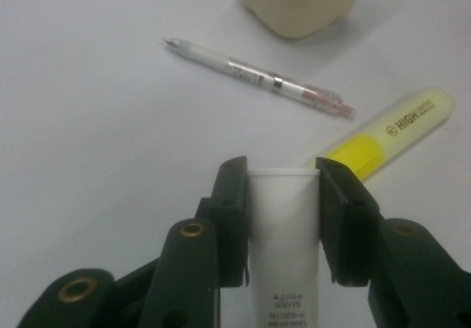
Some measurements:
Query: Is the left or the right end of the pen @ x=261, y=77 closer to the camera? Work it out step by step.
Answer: Ends: right x=354, y=111; left x=164, y=41
Axis, left to right (right, down, forward): (0.91, 0.37, -0.16)
Result: the right end
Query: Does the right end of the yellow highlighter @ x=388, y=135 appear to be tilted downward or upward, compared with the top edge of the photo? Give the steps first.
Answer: Ends: right x=447, y=93; left x=336, y=172
Result: upward
